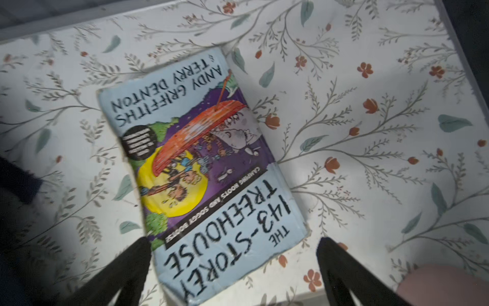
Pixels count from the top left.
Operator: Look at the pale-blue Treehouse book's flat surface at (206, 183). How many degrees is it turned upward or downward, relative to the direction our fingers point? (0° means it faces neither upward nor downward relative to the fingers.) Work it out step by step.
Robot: Normal (right, down, forward): [0.11, -0.20, -0.97]
Fingers: [-0.05, -0.47, 0.88]
Result: 39° up
